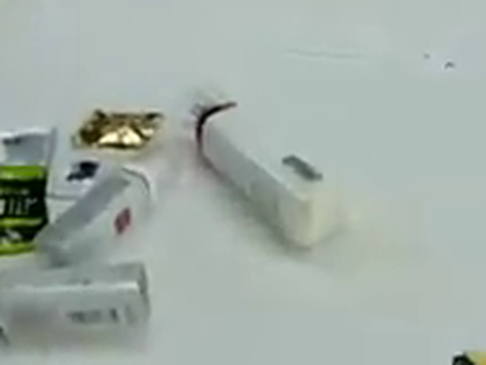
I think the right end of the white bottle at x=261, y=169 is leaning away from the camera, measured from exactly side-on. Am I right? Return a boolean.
false

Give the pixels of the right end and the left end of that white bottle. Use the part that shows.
x=329, y=237 and x=193, y=101

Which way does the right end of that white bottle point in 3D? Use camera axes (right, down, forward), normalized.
(0.51, 0.55, -0.67)

